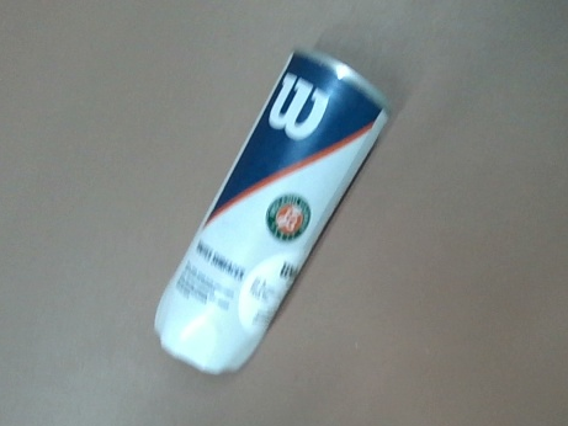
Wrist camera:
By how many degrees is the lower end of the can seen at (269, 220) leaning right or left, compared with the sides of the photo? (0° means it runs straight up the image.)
Left by 28 degrees
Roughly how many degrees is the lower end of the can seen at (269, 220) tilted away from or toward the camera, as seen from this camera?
Away from the camera by 6 degrees
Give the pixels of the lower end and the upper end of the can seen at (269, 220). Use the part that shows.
(192, 366) and (350, 67)
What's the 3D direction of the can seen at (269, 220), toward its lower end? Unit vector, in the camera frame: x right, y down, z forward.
x=-0.48, y=0.88, z=0.06
